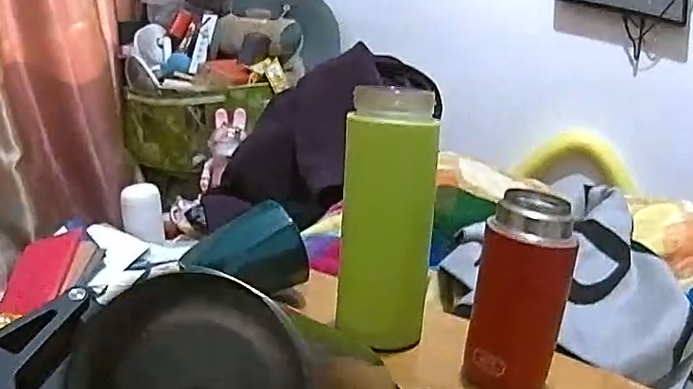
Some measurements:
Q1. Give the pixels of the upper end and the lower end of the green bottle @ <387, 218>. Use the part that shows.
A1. <396, 87> and <374, 349>

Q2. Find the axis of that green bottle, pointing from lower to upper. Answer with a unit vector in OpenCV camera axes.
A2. (0.06, -0.97, -0.24)

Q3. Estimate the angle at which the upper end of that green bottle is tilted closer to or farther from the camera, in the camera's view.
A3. Closer to the camera by 17 deg

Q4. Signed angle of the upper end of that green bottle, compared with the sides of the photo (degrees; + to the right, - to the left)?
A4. 5

